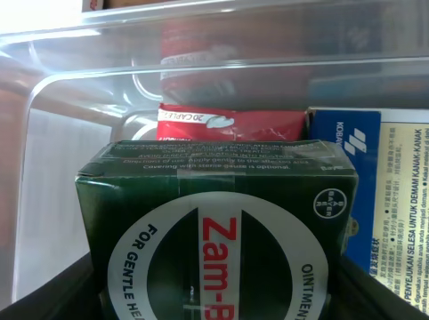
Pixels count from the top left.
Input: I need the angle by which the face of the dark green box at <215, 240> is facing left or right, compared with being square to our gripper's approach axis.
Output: right by 1°
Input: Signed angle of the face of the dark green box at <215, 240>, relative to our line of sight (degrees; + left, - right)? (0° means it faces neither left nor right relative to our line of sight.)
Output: 0
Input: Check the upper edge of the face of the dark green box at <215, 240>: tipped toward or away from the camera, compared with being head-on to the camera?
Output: toward
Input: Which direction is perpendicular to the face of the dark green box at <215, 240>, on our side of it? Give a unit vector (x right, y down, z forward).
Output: [-0.01, 0.34, -0.94]
